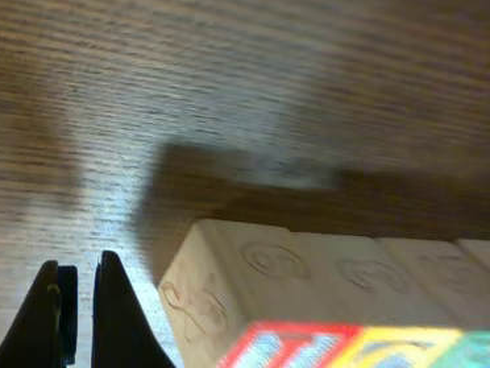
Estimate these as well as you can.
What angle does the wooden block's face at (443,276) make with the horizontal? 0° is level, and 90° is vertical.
87 degrees

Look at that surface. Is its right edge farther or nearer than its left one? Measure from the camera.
Farther

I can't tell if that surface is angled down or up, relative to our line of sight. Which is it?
Up

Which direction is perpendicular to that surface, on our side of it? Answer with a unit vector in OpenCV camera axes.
x=0.42, y=-0.76, z=-0.50

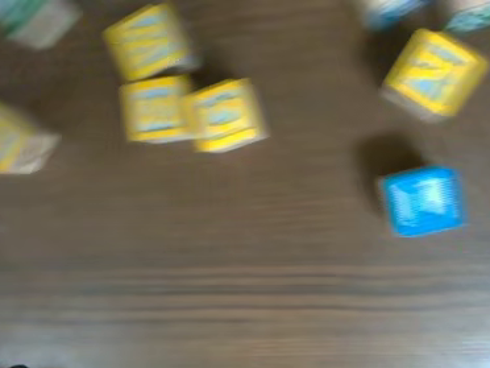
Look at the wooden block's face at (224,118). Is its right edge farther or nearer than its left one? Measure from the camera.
Nearer

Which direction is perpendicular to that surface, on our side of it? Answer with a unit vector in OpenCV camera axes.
x=-0.17, y=0.03, z=-0.98

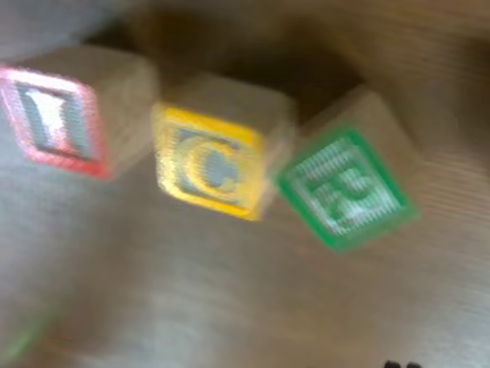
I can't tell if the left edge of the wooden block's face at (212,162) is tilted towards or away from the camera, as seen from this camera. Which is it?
Away

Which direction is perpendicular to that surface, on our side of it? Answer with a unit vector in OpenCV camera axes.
x=-0.41, y=0.46, z=-0.79

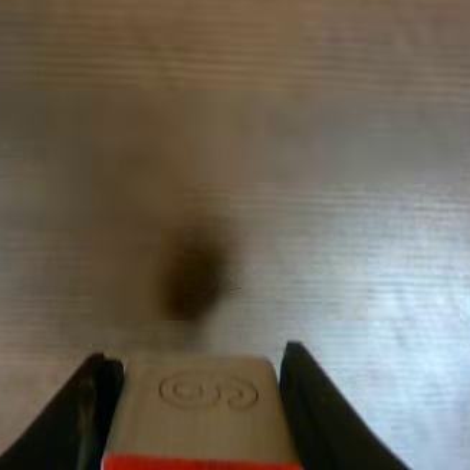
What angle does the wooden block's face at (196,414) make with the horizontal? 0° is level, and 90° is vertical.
80 degrees

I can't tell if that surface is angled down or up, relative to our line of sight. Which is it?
Up

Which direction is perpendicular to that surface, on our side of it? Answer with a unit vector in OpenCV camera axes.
x=0.06, y=-0.97, z=-0.24

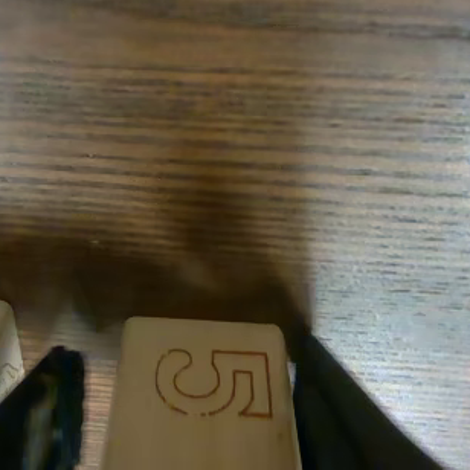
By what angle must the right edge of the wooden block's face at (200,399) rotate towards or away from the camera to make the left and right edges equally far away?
Turn it towards the camera by 4 degrees

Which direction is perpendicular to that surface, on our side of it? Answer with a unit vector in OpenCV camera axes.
x=0.10, y=-0.76, z=-0.64

